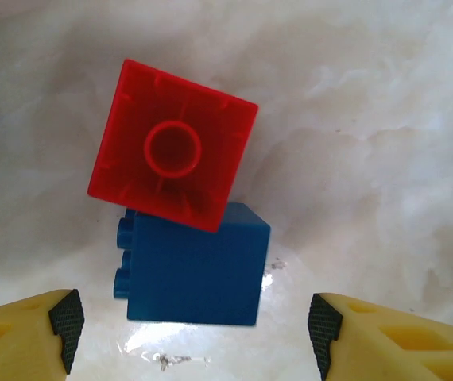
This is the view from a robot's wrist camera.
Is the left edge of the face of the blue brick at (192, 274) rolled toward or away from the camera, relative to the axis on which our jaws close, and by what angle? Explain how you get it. Normal (right, down, forward): (0.19, 0.19, -0.96)
Line between the fingertips: (1.00, 0.01, 0.10)
Result: toward the camera by 5 deg
